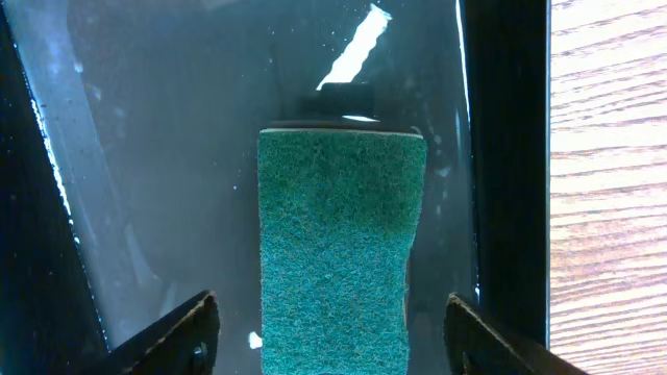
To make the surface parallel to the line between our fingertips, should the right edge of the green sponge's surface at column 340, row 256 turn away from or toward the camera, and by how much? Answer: 0°
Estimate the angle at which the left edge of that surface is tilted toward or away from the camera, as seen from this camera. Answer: toward by 1°
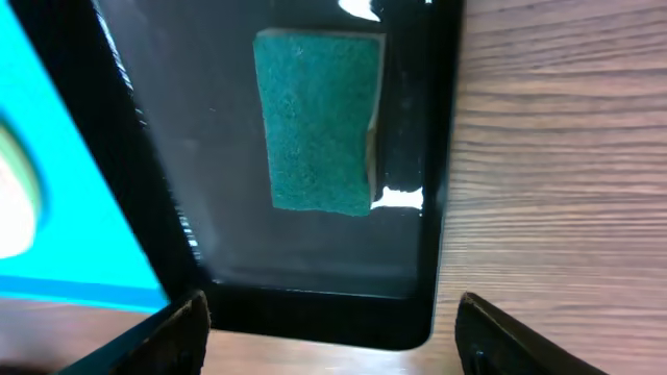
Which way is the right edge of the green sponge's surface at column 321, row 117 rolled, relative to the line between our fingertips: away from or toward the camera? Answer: toward
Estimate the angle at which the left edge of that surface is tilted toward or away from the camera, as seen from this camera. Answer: away by 12°
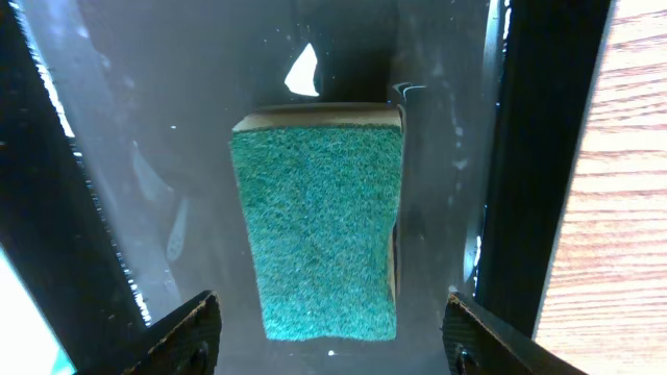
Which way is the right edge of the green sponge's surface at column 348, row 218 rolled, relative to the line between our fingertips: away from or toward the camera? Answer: toward
